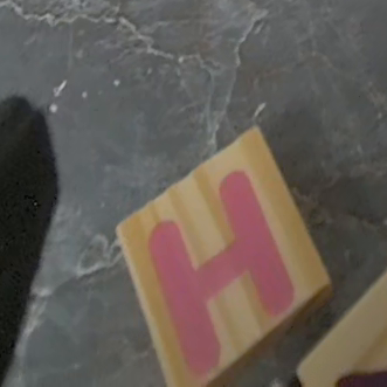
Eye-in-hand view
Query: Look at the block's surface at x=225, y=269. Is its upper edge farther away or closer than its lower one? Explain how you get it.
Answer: Normal (right, down, forward): (-0.22, -0.24, -0.95)
Result: farther away
